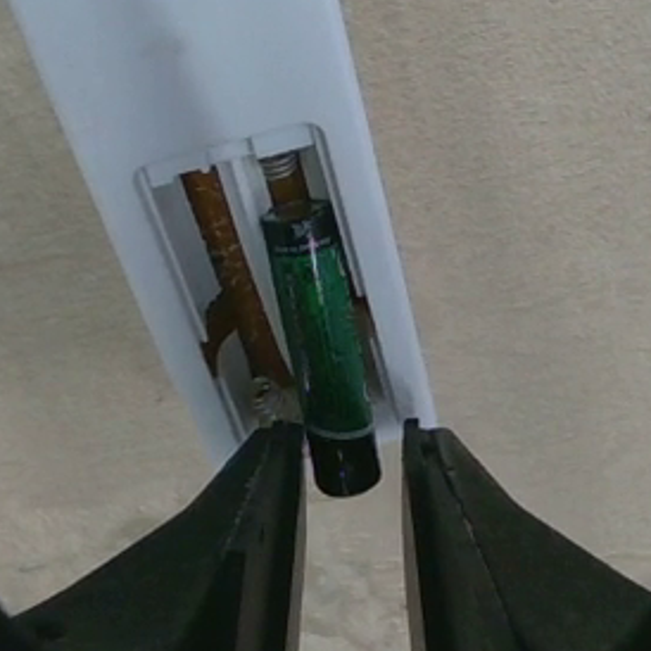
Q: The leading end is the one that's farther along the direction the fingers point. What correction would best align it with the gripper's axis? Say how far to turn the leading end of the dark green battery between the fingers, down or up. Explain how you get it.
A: Ends: upper (x=298, y=200); lower (x=351, y=495)
Axis, lower to upper (right, down, forward): x=-0.16, y=-0.87, z=-0.46
Fingers: x=0.02, y=-0.79, z=0.61
Result: turn it 66 degrees down
